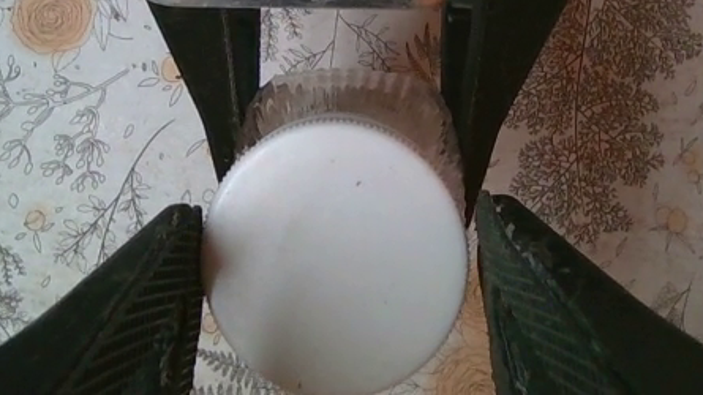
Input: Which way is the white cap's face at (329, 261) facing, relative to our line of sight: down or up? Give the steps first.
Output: Normal (right, down, forward): [0.01, 0.27, -0.96]
Result: Down
